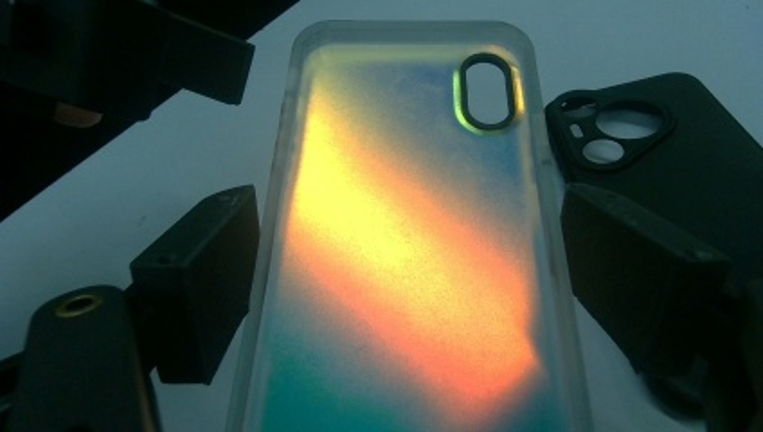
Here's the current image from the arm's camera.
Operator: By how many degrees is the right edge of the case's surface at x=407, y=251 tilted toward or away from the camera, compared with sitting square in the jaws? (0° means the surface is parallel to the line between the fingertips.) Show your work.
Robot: Normal (right, down, forward): [0.01, -0.42, -0.91]
Line between the fingertips: [1.00, 0.01, 0.01]
Result: 0 deg.
